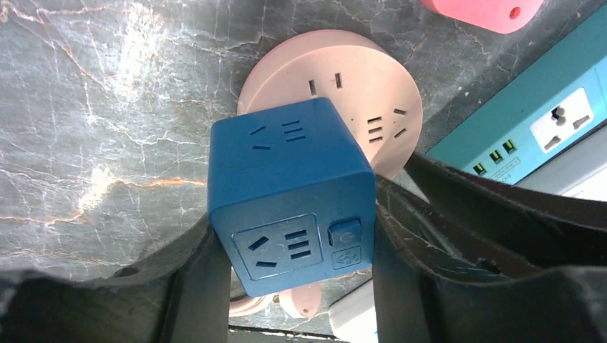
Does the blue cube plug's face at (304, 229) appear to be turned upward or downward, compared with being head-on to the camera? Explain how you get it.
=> Normal (right, down, forward): x=0.19, y=0.56, z=-0.81
Result: Down.
